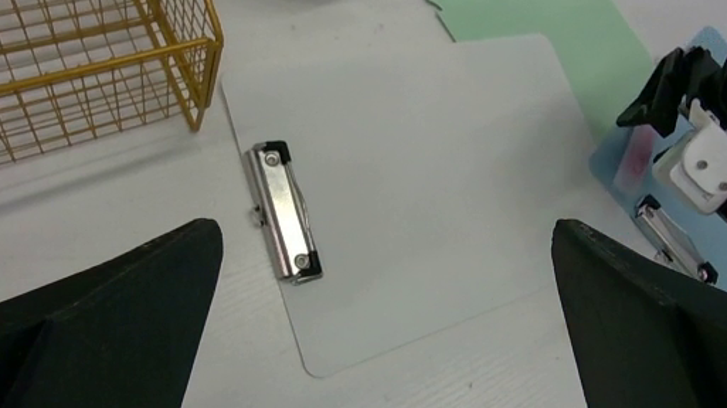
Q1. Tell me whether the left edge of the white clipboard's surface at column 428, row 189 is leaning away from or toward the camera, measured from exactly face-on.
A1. Toward

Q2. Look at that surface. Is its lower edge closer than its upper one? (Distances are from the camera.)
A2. Yes

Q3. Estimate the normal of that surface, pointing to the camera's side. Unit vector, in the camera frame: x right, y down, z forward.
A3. x=0.30, y=-0.31, z=-0.90

